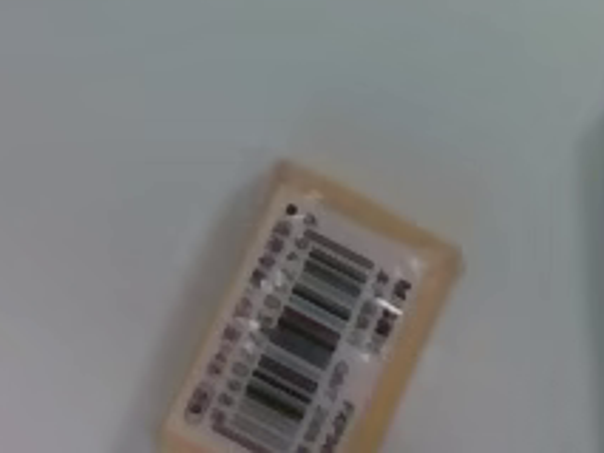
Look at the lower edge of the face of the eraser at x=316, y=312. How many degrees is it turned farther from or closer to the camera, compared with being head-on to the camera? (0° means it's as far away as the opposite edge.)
5 degrees farther
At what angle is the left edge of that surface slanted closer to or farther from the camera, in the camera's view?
2 degrees closer
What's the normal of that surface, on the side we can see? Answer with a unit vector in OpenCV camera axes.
[0.03, 0.04, -1.00]
